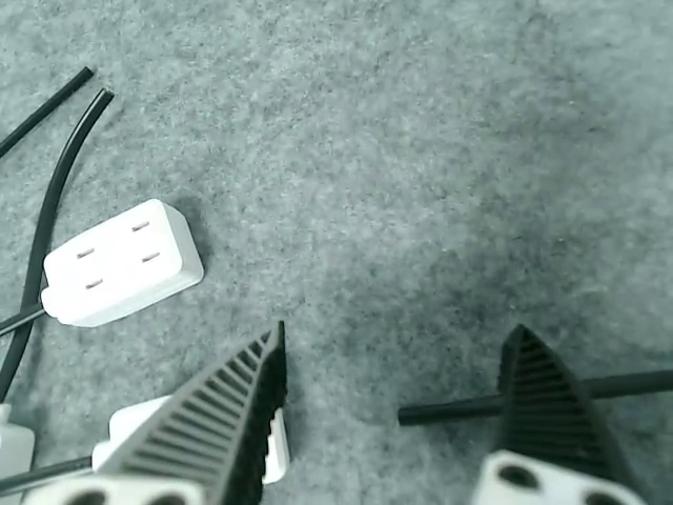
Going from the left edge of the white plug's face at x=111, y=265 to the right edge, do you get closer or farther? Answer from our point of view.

closer

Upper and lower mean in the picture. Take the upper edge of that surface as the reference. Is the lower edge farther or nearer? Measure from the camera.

nearer

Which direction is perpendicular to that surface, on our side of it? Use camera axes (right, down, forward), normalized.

x=-0.17, y=-0.17, z=-0.97

